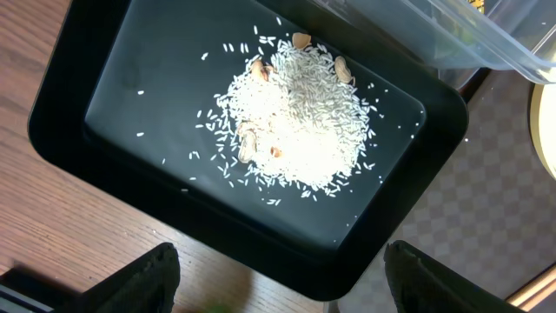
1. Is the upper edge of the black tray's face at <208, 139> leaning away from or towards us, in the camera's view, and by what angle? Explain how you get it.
Normal (right, down, forward): (-0.04, 0.23, -0.97)
Result: towards by 10 degrees
